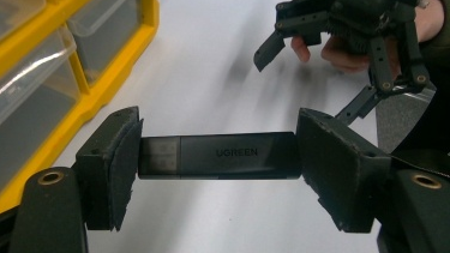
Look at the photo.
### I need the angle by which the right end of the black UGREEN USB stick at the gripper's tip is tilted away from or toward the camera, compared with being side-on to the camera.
4° away.

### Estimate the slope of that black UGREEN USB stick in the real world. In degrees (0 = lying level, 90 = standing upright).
7°.

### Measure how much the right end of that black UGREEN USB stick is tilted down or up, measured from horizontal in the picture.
1° up.

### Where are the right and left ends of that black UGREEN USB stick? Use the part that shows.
300,157 and 139,158

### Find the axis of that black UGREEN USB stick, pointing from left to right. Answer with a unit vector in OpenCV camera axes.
x=1.00, y=-0.01, z=0.10

